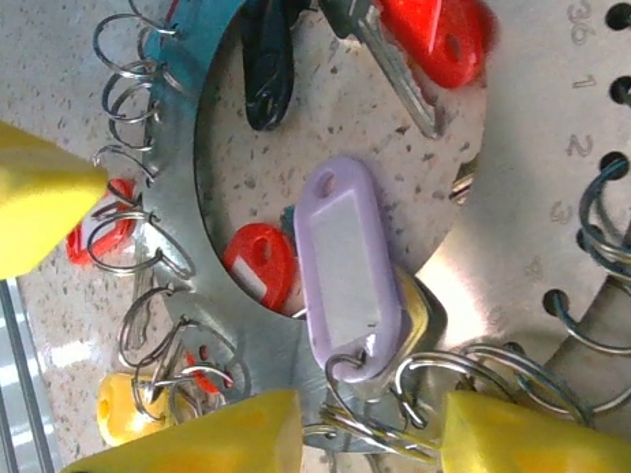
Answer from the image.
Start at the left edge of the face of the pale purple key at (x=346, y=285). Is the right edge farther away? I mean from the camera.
no
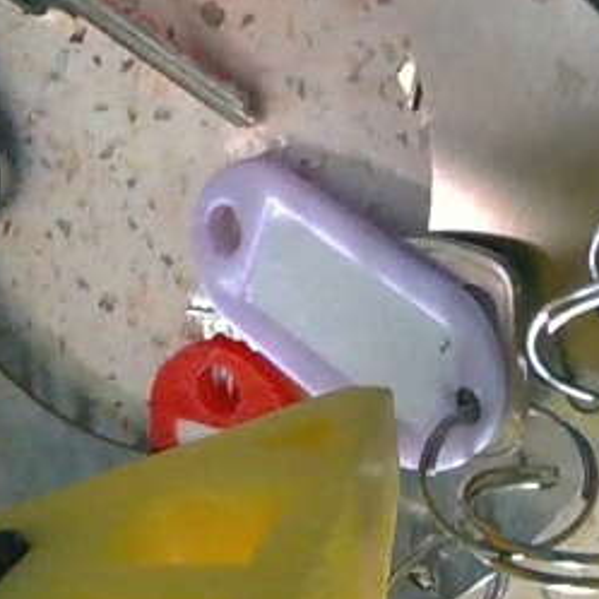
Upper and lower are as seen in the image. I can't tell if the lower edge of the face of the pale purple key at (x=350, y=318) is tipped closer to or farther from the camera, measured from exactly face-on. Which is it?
farther from the camera
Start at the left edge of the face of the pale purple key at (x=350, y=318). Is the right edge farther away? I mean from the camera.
no
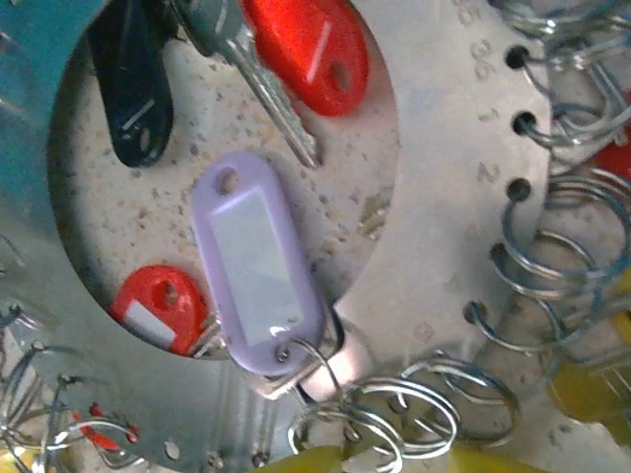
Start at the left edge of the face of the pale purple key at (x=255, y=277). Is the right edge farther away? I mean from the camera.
no
